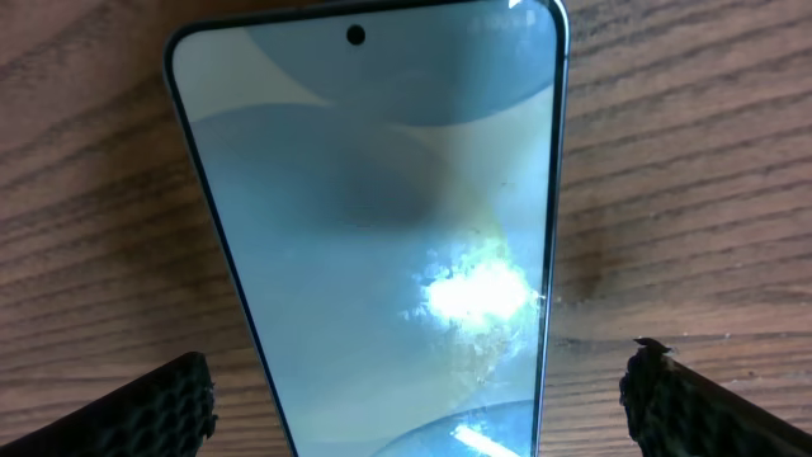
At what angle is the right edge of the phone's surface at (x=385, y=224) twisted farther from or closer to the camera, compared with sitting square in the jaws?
closer by 1 degree
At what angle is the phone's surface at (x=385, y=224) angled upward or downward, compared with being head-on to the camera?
down by 26 degrees
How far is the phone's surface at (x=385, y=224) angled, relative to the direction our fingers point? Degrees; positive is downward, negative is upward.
1
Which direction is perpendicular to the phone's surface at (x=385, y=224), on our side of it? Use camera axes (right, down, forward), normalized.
(-0.03, 0.45, -0.89)
